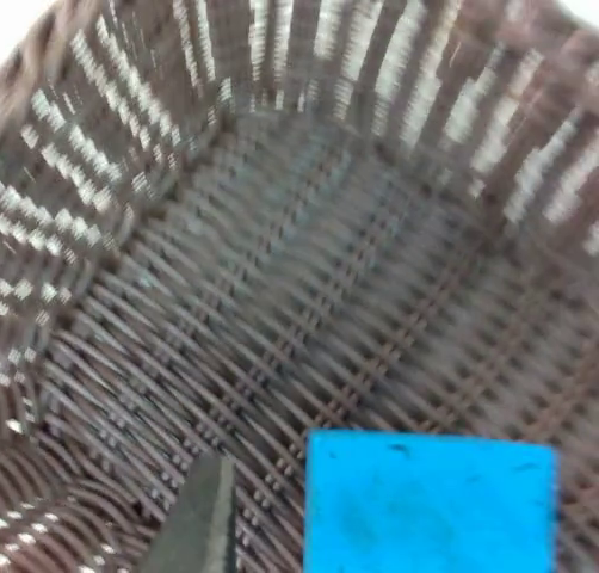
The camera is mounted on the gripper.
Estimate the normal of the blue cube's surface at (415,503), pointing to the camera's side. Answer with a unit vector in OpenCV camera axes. [0.01, -0.21, -0.98]
